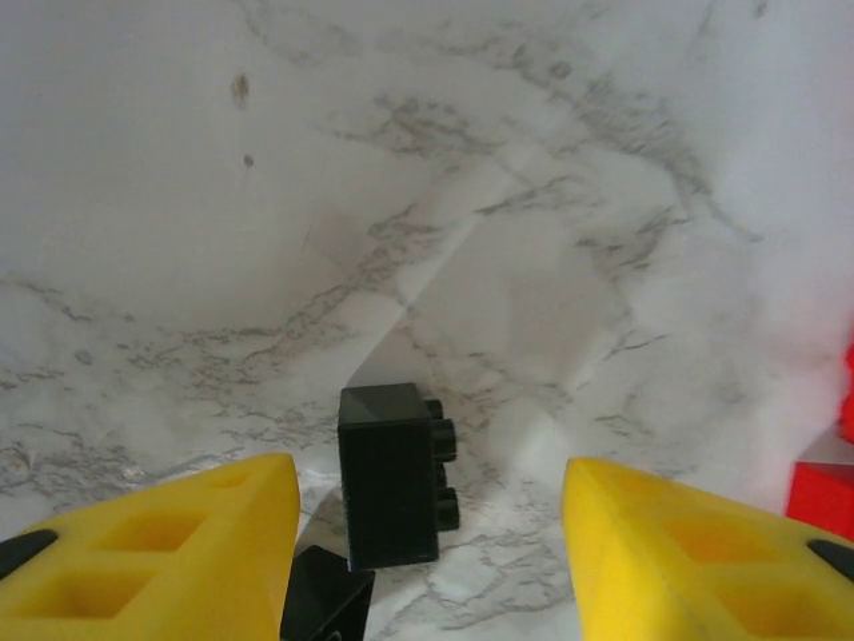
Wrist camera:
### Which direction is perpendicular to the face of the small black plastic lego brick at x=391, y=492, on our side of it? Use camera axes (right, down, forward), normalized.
x=0.12, y=0.13, z=-0.98

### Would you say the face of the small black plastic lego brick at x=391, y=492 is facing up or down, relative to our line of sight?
down

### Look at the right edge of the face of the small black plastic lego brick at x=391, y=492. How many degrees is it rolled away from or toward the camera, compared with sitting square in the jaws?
8° away from the camera

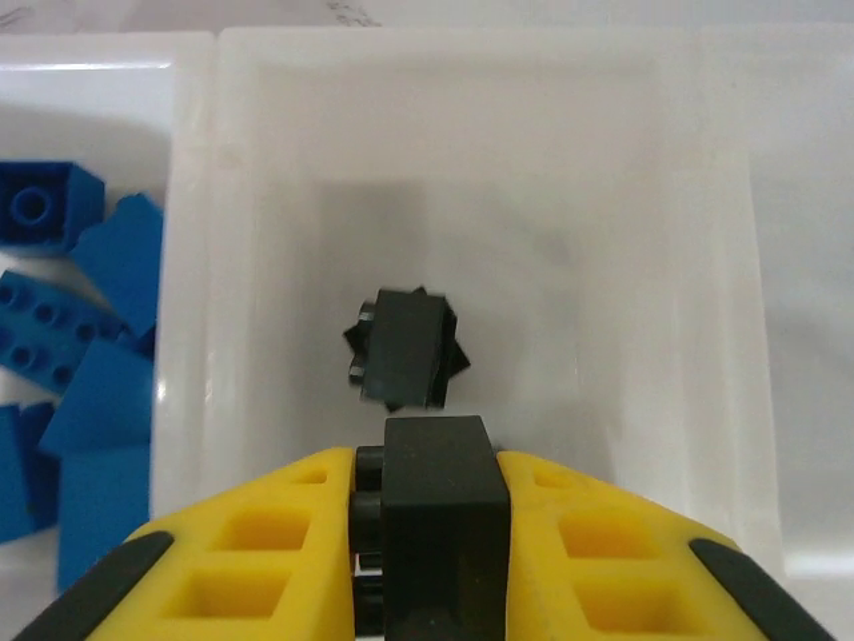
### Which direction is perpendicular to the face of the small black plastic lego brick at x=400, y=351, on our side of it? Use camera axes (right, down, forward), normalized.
x=-0.17, y=-0.15, z=-0.97

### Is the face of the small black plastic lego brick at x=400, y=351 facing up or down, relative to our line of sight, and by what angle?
5° up

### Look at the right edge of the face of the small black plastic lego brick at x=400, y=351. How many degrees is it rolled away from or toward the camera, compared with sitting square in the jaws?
9° toward the camera

